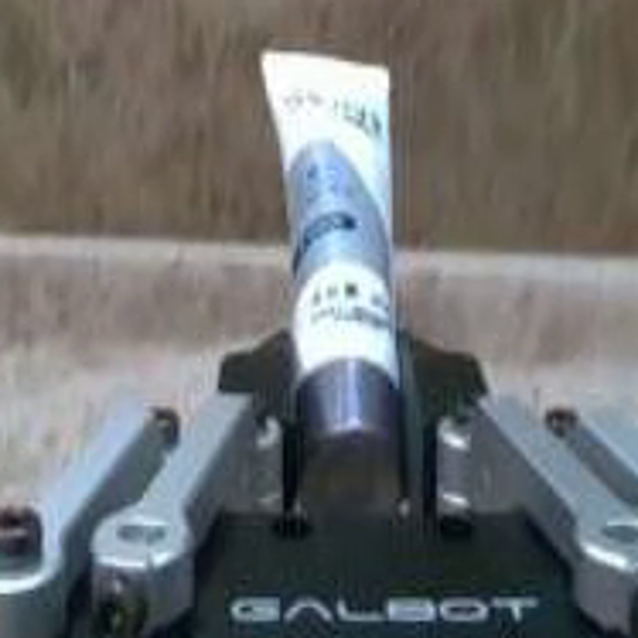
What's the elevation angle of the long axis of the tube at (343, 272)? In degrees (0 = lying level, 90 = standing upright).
81 deg.
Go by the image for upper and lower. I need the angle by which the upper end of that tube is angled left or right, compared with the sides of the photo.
Left by 2 deg.
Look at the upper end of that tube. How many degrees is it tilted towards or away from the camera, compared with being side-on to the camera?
Away by 57 deg.
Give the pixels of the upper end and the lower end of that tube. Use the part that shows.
(336, 46) and (350, 509)
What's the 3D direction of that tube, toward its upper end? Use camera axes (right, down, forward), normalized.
x=0.00, y=-0.60, z=0.80
